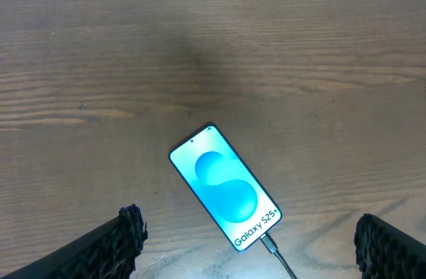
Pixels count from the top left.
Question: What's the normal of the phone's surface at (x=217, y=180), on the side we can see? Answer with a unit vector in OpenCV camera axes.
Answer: [-0.04, -0.18, -0.98]

